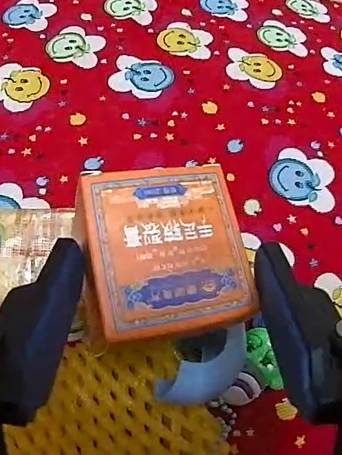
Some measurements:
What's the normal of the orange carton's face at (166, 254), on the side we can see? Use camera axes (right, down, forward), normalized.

(0.23, -0.30, -0.93)

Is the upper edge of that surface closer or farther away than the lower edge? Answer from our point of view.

farther away

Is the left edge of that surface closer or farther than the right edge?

closer

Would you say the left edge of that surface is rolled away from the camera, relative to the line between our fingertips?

nope

